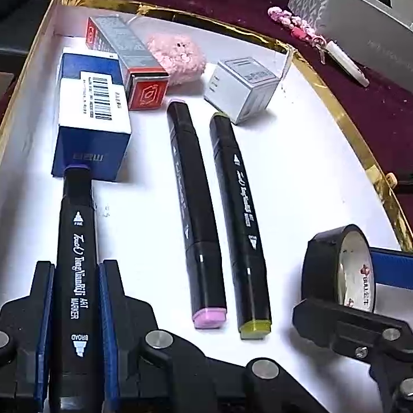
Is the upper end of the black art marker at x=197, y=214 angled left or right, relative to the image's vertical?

left

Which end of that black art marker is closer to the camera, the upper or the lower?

lower

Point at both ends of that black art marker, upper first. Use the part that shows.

x=175, y=101 and x=211, y=328

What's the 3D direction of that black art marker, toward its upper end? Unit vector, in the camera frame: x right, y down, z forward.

x=-0.15, y=-0.79, z=0.59

